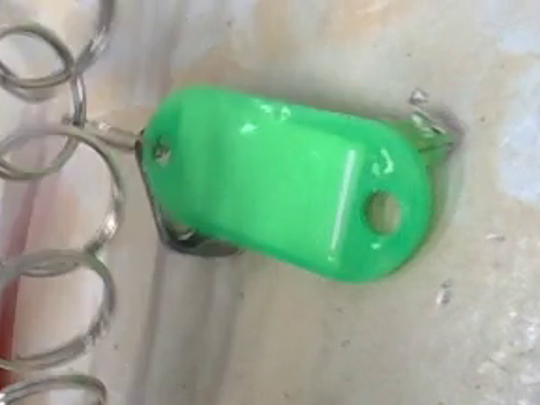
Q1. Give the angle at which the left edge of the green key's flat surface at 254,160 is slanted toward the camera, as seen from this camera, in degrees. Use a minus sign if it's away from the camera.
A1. -48

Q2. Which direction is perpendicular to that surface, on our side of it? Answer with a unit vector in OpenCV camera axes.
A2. [-0.73, -0.03, -0.68]

